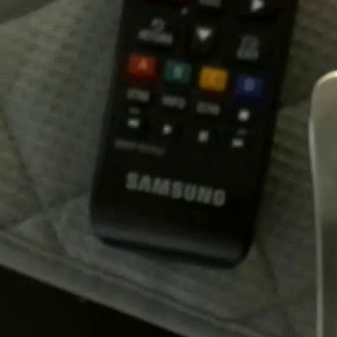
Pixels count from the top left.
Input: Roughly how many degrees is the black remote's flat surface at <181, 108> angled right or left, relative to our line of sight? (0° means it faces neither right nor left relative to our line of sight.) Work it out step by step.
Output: Normal (right, down, forward): [-0.09, -0.11, -0.99]
Result: 4 degrees left
